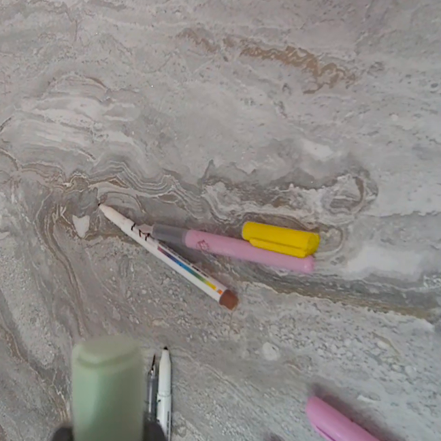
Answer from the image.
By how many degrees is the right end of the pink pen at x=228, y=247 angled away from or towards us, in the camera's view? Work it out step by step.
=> Ends: right x=313, y=269; left x=151, y=228
Axis, left to right (right, down, forward): x=0.86, y=0.17, z=-0.48
Result: towards by 28 degrees
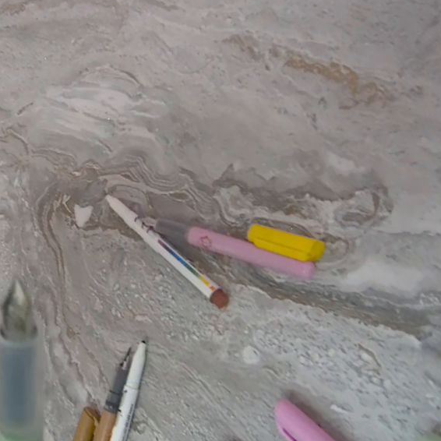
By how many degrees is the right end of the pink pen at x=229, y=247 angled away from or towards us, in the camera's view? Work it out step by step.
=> Ends: right x=313, y=273; left x=151, y=222
Axis, left to right (right, down, forward): x=0.82, y=0.23, z=-0.52
Result: towards by 30 degrees
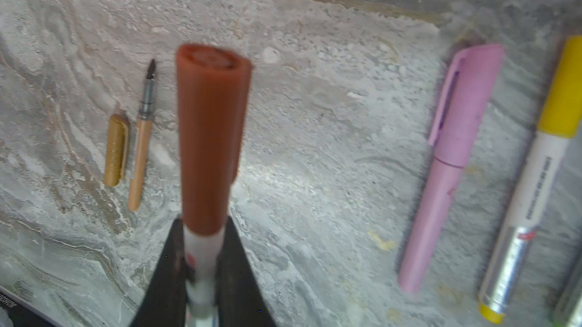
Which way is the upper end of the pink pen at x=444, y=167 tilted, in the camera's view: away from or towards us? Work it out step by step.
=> Ends: upper x=481, y=42; lower x=407, y=293
Axis, lower to upper (right, down, forward): x=0.19, y=-0.87, z=-0.45
Result: towards
